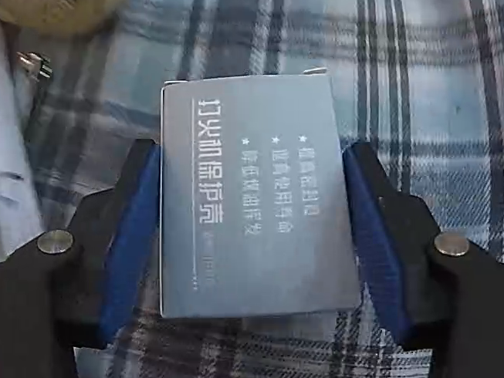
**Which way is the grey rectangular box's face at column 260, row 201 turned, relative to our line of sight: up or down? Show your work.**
Normal (right, down, forward): [-0.06, -0.24, -0.97]
Result: up

